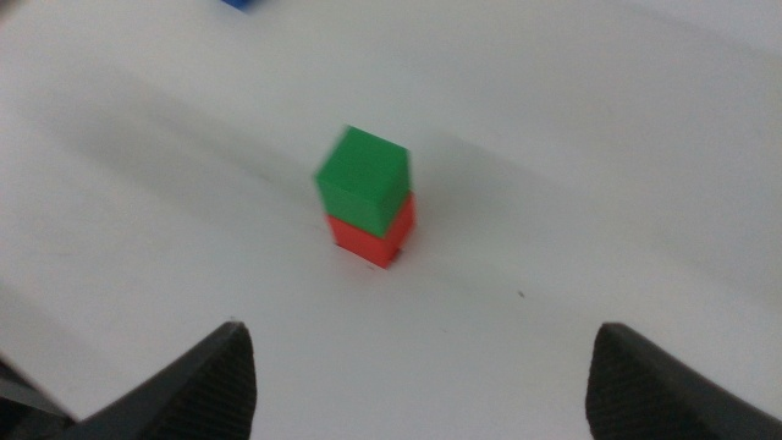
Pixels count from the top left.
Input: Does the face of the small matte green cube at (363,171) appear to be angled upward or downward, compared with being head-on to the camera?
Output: up
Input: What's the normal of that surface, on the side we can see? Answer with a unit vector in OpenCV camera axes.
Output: x=-0.07, y=-0.45, z=-0.89
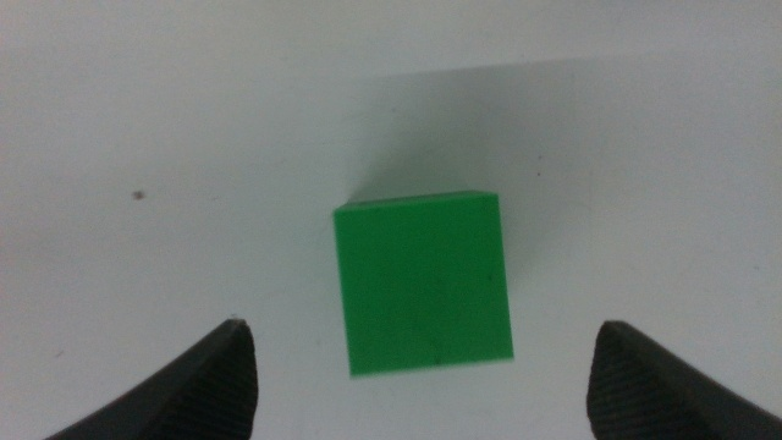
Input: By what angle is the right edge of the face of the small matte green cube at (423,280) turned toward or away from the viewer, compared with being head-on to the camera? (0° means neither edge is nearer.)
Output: away by 3 degrees
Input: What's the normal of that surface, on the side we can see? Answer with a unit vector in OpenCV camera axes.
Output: x=0.00, y=0.06, z=-1.00
